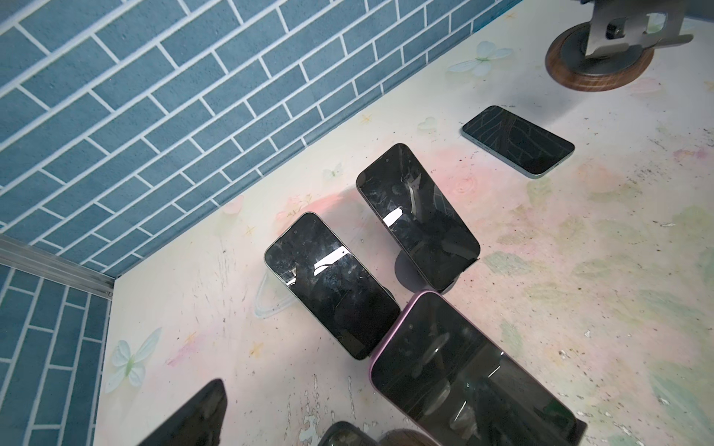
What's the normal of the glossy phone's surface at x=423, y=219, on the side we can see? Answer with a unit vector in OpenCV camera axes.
(0.12, -0.14, -0.98)
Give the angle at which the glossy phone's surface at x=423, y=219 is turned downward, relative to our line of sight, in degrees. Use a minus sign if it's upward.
-9
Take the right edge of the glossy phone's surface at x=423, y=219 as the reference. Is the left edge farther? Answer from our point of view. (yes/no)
No.
